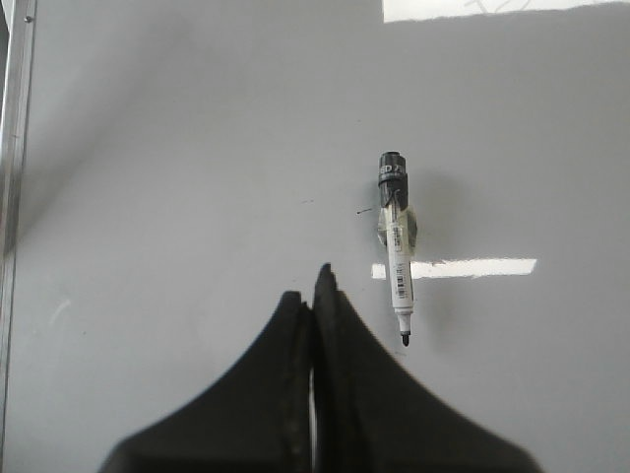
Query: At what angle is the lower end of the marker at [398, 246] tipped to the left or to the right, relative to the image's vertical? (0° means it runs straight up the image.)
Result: 5° right.
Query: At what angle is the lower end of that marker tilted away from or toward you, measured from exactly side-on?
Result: 2° toward.
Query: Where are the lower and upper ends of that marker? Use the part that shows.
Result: [407, 345] and [389, 152]
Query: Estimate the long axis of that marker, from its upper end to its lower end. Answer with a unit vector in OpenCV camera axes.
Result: x=0.07, y=1.00, z=-0.06
